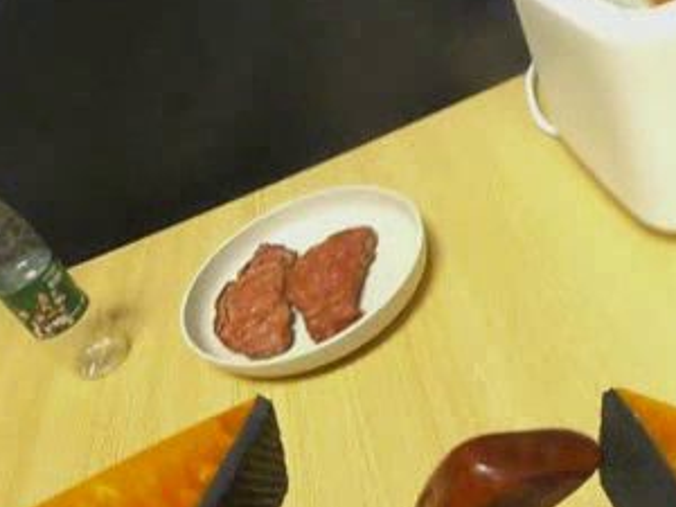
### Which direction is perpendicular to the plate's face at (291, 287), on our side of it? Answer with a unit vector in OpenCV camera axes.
x=-0.45, y=-0.68, z=-0.58

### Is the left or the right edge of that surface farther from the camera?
left

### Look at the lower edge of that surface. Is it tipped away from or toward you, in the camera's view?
toward

